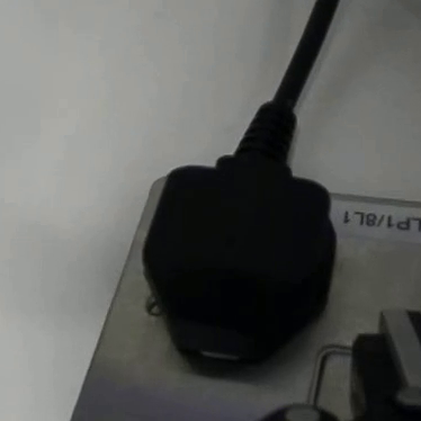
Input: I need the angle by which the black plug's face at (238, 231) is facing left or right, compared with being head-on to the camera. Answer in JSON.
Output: {"direction": "left", "degrees": 3}
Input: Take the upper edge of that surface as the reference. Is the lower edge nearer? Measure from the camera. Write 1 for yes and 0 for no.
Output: 1
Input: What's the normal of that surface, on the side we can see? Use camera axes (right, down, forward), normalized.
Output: (-0.07, -0.62, -0.78)
